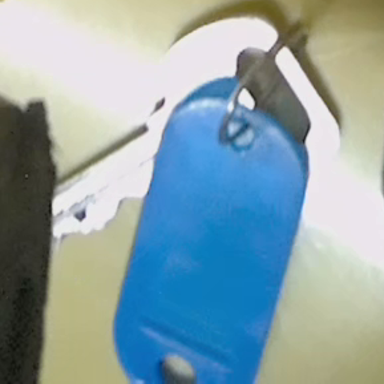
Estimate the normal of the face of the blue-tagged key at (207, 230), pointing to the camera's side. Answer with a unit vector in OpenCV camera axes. x=-0.17, y=0.52, z=-0.84
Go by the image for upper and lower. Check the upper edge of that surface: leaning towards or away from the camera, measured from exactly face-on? towards the camera
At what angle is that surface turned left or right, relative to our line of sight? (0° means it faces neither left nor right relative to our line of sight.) left by 11°
